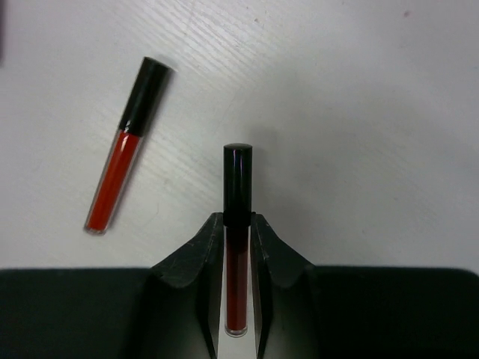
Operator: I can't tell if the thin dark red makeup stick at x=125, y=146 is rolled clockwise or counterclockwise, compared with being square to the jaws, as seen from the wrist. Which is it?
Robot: Clockwise.
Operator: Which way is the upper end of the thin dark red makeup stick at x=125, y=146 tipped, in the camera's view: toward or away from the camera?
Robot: Toward.
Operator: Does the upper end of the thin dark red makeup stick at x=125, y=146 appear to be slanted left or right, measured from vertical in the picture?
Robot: Right.
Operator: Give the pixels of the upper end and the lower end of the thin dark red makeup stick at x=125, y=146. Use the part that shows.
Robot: x=156, y=61 and x=94, y=234
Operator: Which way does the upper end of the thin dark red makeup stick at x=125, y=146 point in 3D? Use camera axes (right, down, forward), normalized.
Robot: [0.43, -0.85, -0.30]
